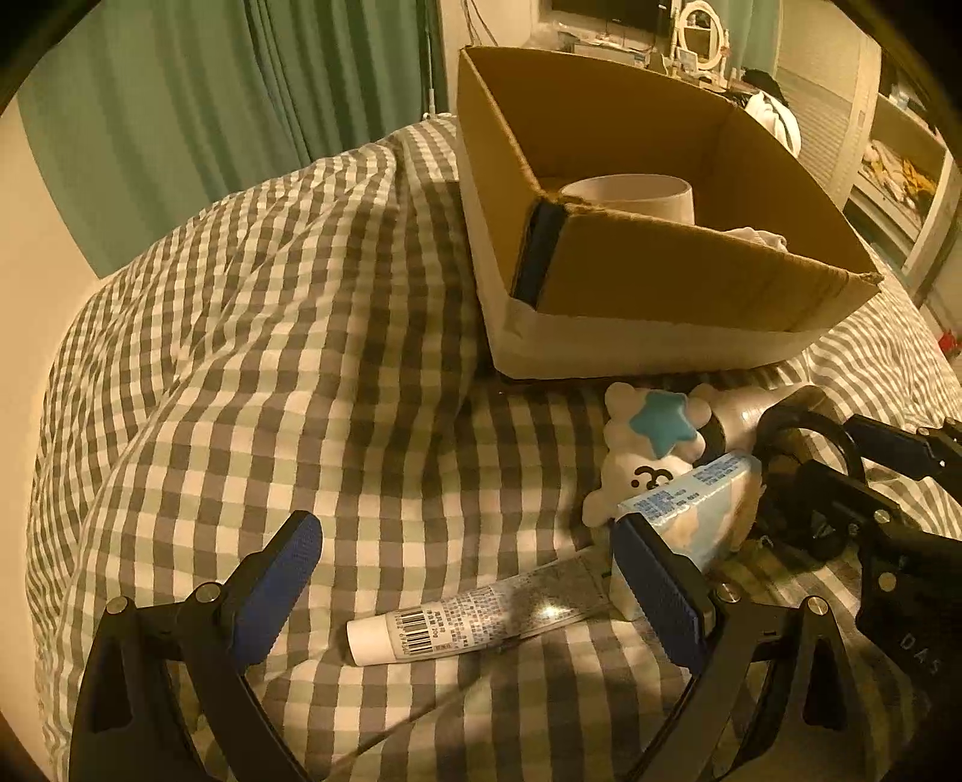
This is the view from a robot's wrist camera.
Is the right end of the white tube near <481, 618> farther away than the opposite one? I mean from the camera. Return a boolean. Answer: True
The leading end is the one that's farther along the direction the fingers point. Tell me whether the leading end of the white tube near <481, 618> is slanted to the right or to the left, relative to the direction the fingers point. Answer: Right.
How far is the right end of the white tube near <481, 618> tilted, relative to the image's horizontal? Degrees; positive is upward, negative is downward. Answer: 17
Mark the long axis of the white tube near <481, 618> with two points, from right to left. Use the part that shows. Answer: <608, 570> and <350, 649>
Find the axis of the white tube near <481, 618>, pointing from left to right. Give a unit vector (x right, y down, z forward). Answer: x=0.93, y=-0.14, z=0.34
